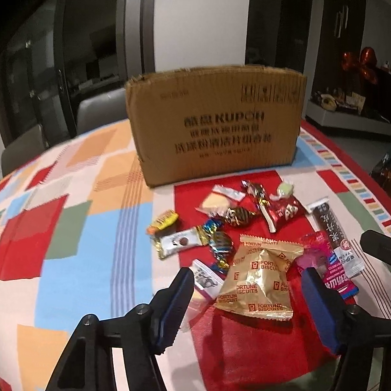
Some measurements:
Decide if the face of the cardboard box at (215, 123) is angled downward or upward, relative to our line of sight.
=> downward
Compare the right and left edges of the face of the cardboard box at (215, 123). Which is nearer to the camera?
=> the left edge
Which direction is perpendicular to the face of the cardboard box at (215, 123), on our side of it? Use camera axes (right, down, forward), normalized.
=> [0.13, 0.65, -0.75]
